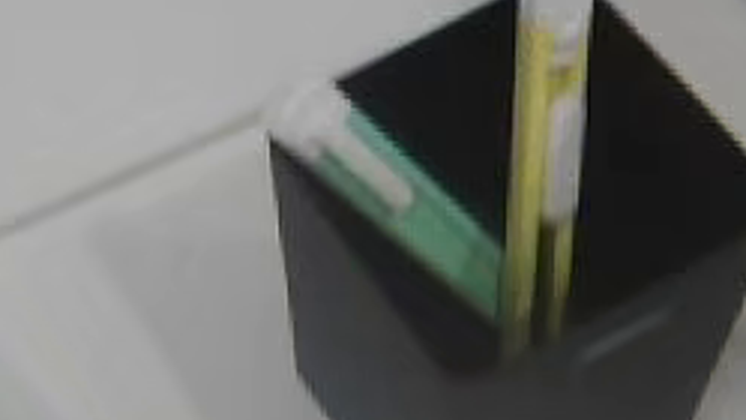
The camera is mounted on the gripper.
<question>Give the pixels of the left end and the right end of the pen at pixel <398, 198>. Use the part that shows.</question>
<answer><284, 99> and <511, 296></answer>
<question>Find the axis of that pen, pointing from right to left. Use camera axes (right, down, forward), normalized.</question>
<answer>[-0.60, -0.50, -0.62]</answer>
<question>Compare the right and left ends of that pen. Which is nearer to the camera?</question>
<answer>Left.</answer>
